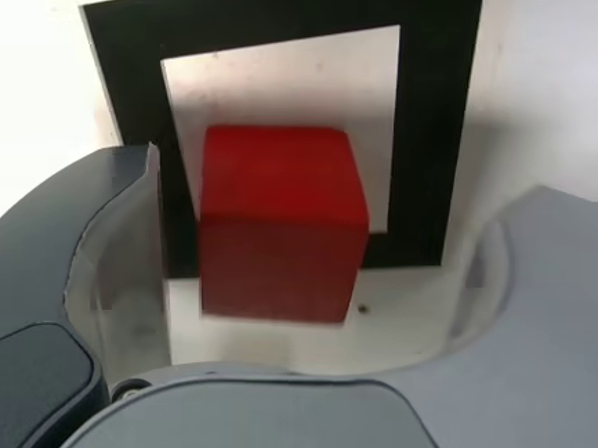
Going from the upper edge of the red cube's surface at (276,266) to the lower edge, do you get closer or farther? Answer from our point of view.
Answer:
Farther.
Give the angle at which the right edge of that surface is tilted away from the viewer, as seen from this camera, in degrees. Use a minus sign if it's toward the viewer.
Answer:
0
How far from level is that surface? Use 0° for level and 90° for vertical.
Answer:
3°.
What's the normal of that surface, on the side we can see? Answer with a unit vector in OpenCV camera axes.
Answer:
x=0.03, y=0.65, z=-0.76
